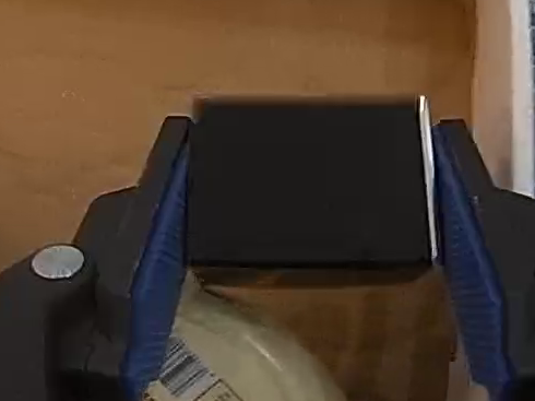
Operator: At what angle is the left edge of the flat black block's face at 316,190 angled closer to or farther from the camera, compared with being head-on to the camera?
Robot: 0°
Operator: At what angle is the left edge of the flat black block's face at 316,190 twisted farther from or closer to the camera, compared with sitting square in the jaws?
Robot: farther by 1°
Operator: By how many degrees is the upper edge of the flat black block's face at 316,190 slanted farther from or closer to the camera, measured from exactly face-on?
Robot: farther by 19°
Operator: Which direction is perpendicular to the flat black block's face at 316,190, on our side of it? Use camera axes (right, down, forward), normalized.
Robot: [-0.06, -0.31, -0.95]
